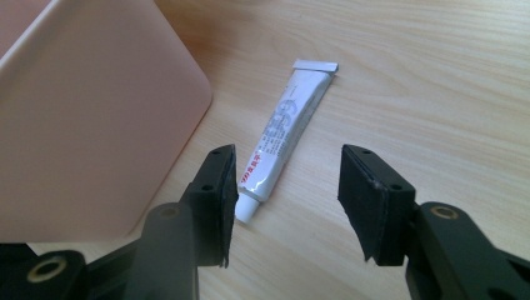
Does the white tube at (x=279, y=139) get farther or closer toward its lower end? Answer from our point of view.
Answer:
Closer
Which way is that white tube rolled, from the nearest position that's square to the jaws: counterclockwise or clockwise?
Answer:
CW
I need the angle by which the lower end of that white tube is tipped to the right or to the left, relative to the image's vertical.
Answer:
27 deg left
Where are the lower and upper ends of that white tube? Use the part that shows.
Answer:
(x=237, y=219) and (x=322, y=56)
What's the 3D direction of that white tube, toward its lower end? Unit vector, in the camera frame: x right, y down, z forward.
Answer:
(-0.45, 0.85, -0.27)
